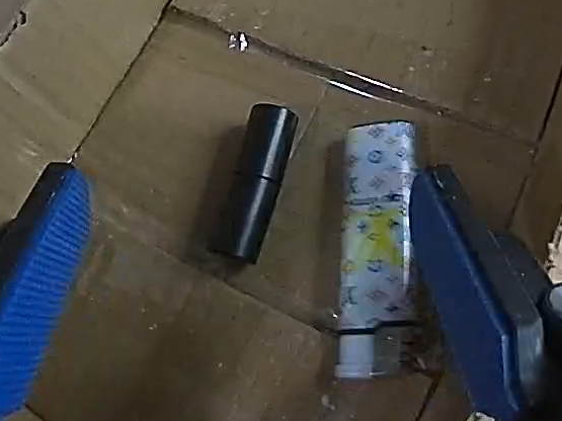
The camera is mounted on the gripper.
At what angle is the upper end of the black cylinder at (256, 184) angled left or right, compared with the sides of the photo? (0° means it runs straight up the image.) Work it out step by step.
Ends: upper (280, 105); lower (231, 262)
Result: 17° right
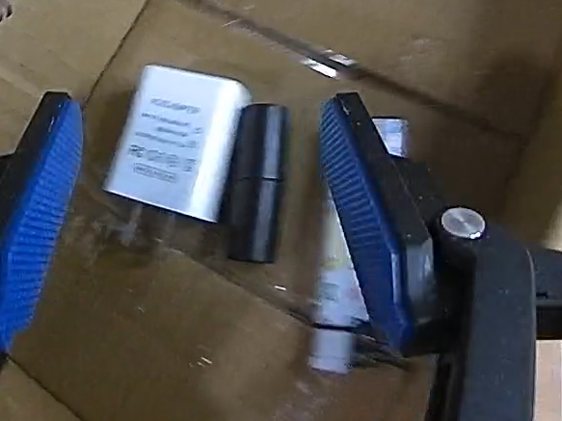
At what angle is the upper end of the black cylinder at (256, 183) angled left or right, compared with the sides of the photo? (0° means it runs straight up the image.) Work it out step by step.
Ends: upper (267, 103); lower (245, 263)
Result: 8° right
